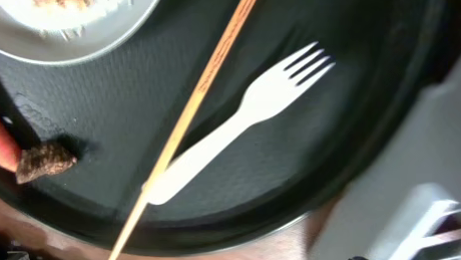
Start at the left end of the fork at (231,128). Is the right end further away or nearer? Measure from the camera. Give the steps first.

Ends: right (322,50); left (148,200)
Axis, left to right (right, down, forward): (0.73, -0.63, -0.27)
Result: Nearer.

